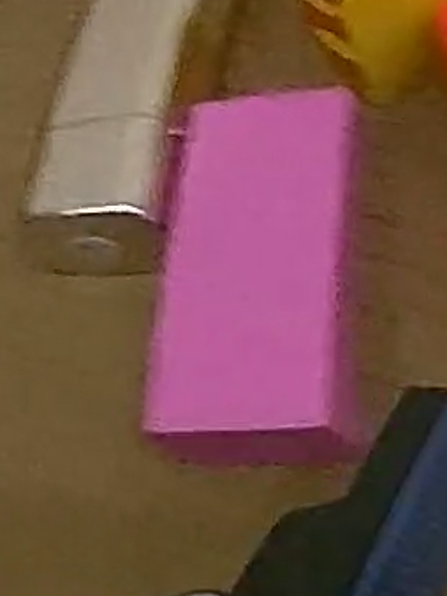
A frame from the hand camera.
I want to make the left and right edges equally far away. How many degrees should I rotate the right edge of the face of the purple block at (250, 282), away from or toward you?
Turn it away from me by 23 deg
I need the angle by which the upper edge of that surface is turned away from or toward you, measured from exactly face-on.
Away by 29 deg
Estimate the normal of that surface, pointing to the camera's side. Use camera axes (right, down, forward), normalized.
(-0.37, -0.44, -0.82)
